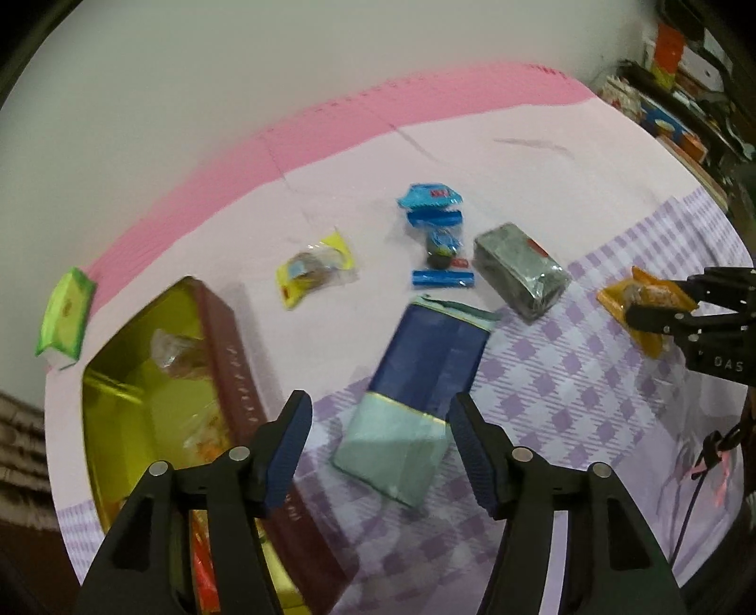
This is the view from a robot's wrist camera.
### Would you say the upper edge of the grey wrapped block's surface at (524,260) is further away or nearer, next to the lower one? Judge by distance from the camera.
further away

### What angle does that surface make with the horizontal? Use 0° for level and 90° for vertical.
6°

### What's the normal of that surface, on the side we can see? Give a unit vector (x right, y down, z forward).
[-0.16, -0.54, -0.82]

